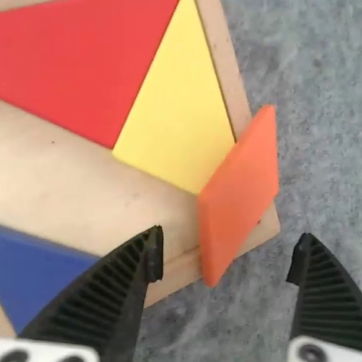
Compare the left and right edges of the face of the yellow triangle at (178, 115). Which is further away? the right edge
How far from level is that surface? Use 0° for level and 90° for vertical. 2 deg
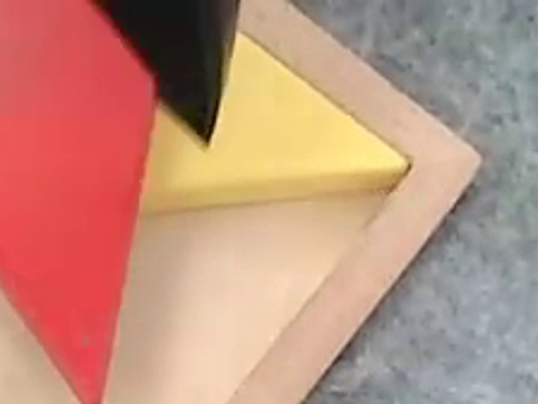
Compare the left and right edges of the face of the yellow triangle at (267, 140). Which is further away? the right edge
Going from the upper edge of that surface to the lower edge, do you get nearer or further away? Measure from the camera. nearer
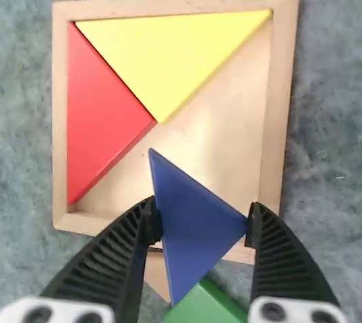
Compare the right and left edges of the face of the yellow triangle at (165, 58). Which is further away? the left edge
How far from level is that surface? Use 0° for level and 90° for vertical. 2 deg
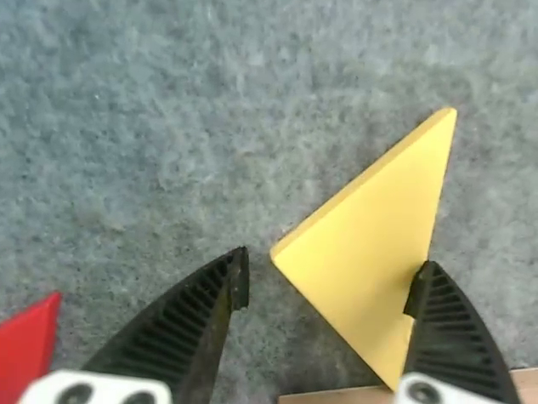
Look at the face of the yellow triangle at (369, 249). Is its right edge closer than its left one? no
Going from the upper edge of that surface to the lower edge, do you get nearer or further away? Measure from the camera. further away
